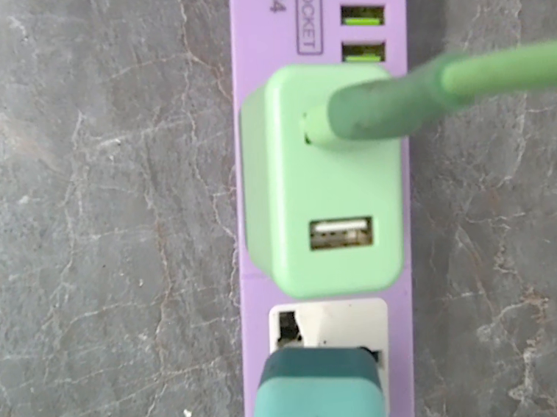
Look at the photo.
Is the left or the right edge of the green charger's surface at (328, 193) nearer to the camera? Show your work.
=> Normal (right, down, forward): [0.09, 0.11, -0.99]
Result: The left edge.
